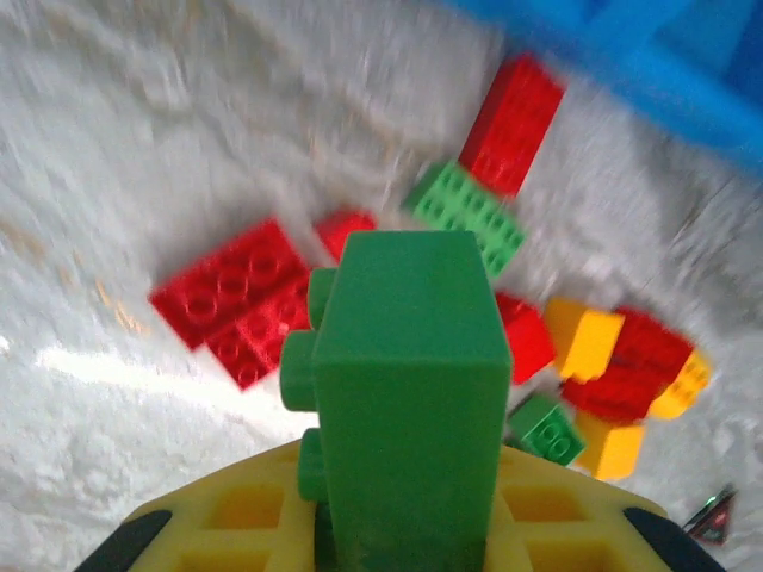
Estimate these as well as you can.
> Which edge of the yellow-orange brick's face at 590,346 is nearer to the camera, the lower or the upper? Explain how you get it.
Normal (right, down, forward): x=0.32, y=0.27, z=-0.91
Result: Upper.
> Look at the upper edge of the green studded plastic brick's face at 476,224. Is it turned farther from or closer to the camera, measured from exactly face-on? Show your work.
Normal (right, down, forward): x=0.33, y=0.24, z=-0.91
Result: Closer.
